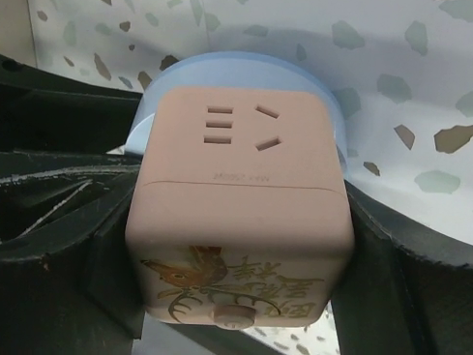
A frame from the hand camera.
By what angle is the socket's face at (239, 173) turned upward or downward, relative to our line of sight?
up by 37 degrees
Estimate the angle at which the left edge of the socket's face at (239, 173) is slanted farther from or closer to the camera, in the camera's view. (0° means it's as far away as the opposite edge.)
closer by 4 degrees
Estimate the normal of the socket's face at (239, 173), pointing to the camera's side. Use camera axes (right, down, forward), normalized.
x=0.05, y=-0.59, z=-0.80
